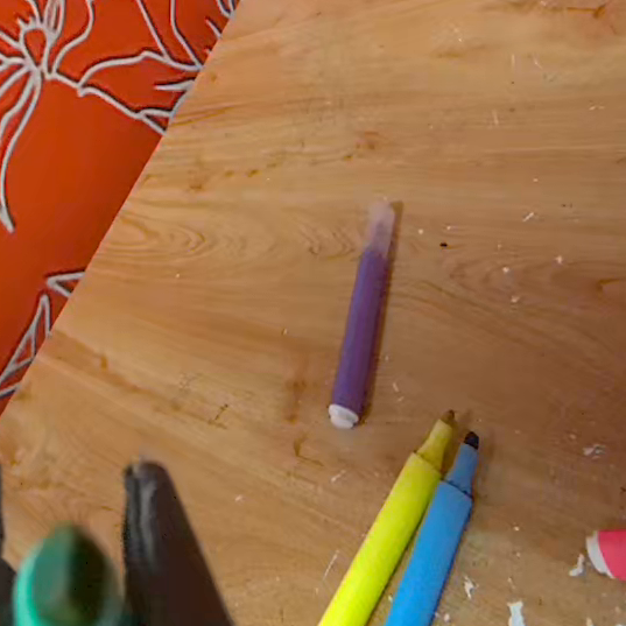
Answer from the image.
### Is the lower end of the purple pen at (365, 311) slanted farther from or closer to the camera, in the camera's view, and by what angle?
closer by 31 deg

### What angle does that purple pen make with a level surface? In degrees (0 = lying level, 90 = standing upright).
1 deg

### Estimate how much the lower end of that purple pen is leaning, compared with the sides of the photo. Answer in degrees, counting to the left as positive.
11

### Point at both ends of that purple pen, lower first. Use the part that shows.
(342, 427) and (386, 200)

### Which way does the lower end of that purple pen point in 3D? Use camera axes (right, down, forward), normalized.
(-0.25, 0.83, -0.49)

